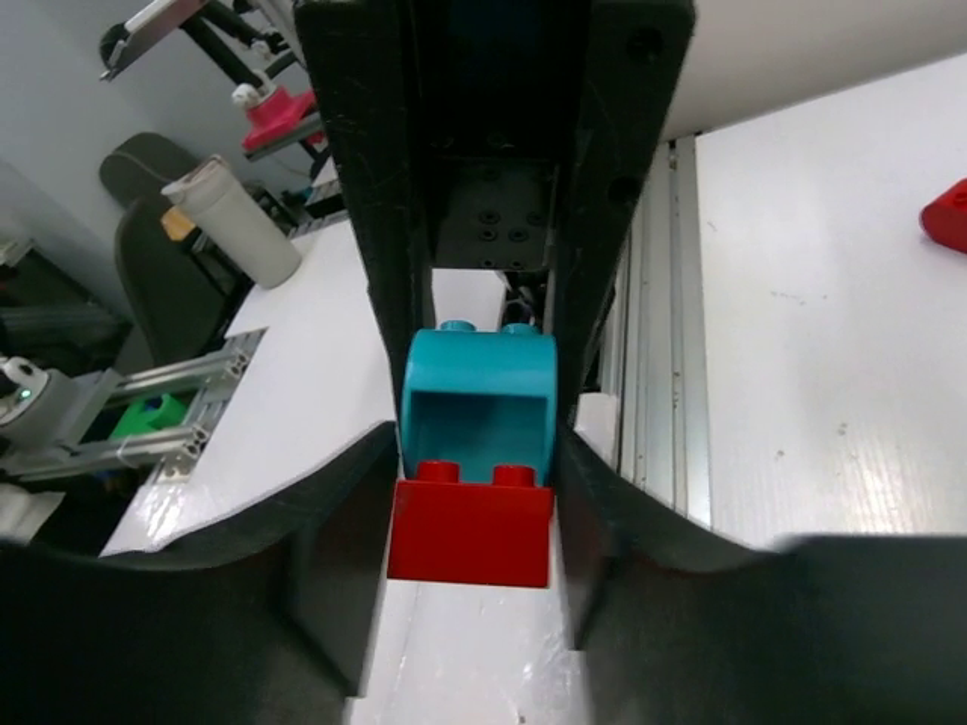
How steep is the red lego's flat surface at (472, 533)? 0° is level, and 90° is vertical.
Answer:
48°
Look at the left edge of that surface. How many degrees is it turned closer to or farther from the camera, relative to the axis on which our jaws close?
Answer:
Closer by 2°
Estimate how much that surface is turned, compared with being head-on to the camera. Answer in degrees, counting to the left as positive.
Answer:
0
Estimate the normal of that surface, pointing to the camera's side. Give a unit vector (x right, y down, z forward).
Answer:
x=0.01, y=-0.05, z=-1.00
